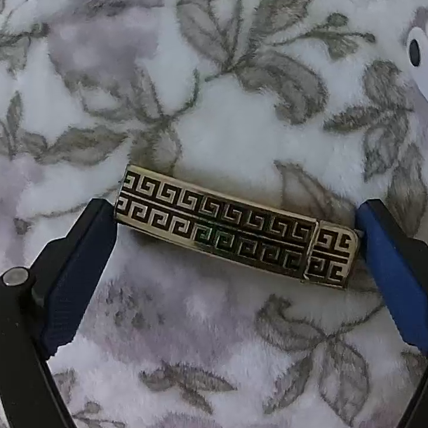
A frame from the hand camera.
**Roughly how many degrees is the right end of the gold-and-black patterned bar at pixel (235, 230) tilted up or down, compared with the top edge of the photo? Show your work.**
Ends: right (354, 262); left (119, 189)
Result: 17° down

